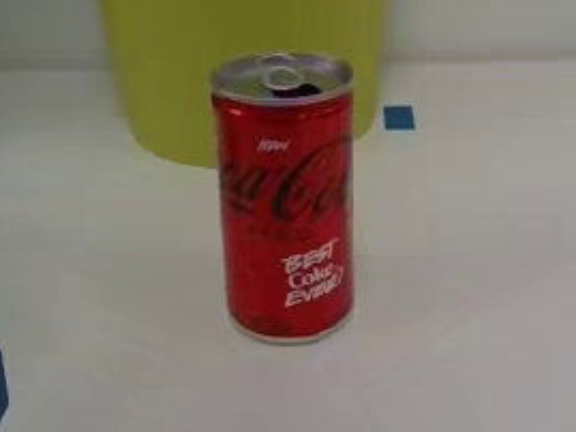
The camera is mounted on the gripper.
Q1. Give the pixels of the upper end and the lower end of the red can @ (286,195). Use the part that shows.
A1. (280,53) and (292,340)

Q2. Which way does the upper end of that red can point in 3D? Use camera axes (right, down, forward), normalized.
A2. (-0.04, -0.88, -0.48)

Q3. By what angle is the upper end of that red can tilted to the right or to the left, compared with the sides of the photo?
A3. 2° left

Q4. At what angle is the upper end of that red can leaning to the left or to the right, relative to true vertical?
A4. 0°

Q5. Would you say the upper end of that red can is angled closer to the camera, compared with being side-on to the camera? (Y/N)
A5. Y

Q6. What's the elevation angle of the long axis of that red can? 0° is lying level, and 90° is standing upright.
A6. 89°

